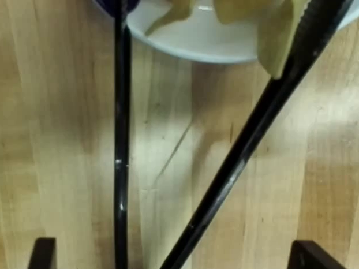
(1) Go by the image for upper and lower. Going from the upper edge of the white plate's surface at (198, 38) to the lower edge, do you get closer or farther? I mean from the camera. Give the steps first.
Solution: Normal (right, down, forward): (0.16, -0.39, -0.91)
Result: Closer.
